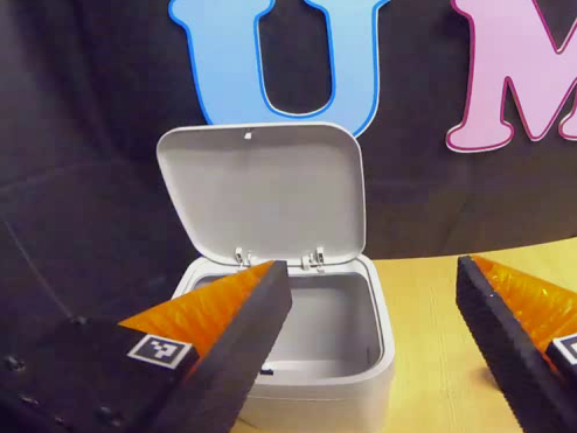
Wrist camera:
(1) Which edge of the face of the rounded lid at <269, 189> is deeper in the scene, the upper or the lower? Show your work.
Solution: Normal (right, down, forward): x=-0.11, y=0.64, z=-0.76
Result: The lower edge.
